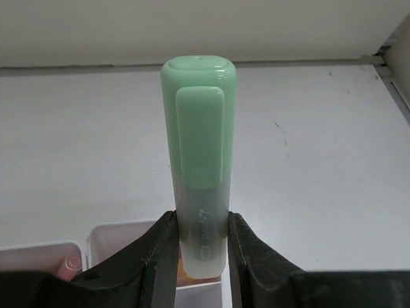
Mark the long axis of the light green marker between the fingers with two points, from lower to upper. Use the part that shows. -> (203, 278) and (197, 56)
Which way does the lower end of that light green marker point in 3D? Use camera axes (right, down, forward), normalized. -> [0.01, 0.79, 0.62]
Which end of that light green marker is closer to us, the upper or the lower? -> the upper end
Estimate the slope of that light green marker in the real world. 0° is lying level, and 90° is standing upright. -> 66 degrees
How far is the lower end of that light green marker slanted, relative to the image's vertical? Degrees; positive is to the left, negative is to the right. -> -1
